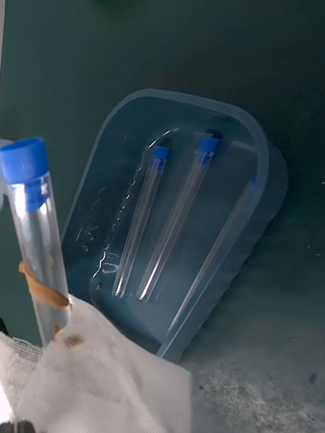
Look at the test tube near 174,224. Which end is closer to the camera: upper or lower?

Upper.

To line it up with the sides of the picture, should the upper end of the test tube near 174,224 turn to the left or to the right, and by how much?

Turn it 24 degrees left.

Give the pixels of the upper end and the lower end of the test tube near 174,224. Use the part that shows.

213,137 and 140,300

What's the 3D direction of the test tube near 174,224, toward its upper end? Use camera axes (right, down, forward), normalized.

x=0.35, y=-0.92, z=-0.16

